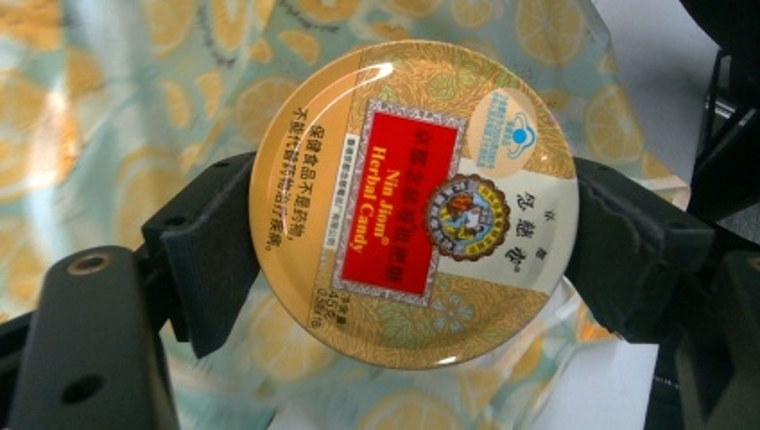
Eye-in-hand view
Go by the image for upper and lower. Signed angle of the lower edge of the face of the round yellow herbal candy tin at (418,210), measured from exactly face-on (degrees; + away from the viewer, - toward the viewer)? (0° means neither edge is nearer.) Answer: 0
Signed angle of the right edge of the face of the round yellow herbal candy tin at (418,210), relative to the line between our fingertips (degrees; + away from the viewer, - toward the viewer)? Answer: 0
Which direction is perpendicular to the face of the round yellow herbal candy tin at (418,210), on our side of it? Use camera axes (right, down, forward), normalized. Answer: x=0.01, y=0.01, z=-1.00
